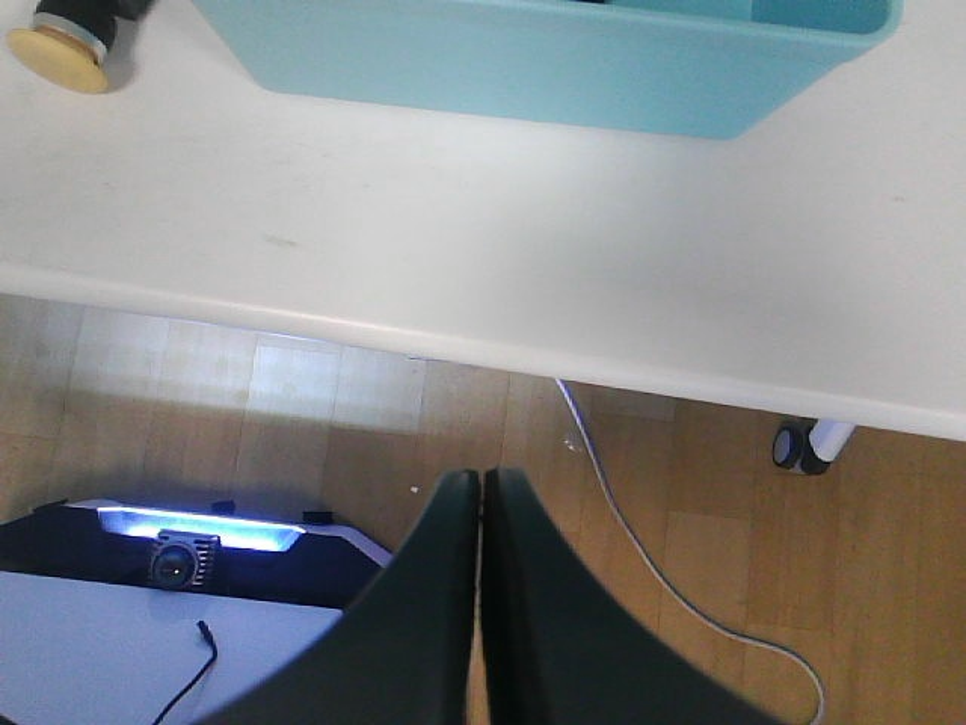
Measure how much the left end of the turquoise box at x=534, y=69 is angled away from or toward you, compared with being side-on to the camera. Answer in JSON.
{"direction": "away", "degrees": 4}
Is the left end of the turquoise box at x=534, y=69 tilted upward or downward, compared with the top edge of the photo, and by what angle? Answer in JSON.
{"direction": "up", "degrees": 3}
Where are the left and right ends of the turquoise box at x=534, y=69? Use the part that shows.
x=200, y=53 and x=886, y=84
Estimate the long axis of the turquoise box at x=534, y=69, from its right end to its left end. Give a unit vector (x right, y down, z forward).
(-0.99, -0.09, 0.10)
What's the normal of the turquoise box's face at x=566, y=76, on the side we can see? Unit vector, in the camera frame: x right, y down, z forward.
(-0.09, 1.00, 0.00)
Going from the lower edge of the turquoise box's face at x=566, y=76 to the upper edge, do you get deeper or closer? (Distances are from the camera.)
Closer
